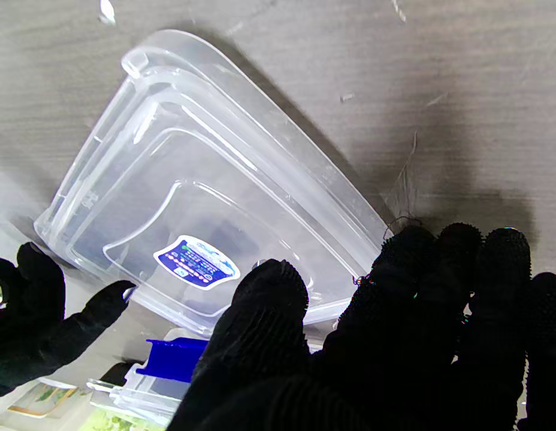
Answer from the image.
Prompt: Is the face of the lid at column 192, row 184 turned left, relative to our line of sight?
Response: Yes.

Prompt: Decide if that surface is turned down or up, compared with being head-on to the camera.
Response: Down.

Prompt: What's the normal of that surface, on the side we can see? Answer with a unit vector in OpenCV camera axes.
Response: x=-0.40, y=0.68, z=-0.61

